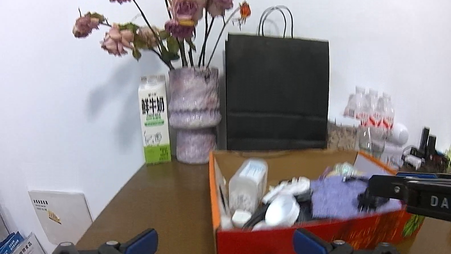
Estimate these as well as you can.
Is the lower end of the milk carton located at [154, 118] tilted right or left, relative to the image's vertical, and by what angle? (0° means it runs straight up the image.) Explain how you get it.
Ends: lower [158, 163]; upper [152, 74]
Result: right by 4°
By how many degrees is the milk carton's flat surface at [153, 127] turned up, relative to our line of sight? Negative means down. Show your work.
Normal (right, down, forward): x=0.24, y=0.15, z=-0.96
Result: -9
